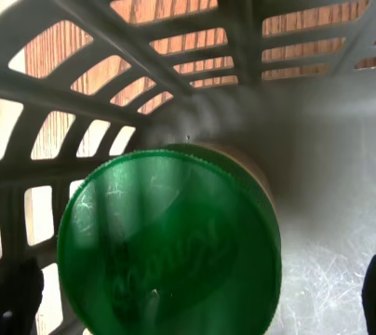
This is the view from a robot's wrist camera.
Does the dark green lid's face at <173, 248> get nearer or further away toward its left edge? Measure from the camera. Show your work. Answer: Normal (right, down, forward): [-0.21, 0.08, -0.97]
Result: further away
